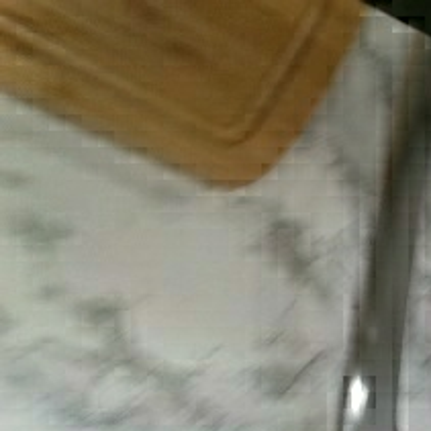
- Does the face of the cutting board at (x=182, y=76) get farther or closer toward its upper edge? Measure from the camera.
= farther
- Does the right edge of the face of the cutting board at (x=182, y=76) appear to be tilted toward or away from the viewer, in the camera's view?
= away
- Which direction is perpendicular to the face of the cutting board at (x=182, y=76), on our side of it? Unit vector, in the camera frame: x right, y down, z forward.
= (0.28, -0.08, -0.96)
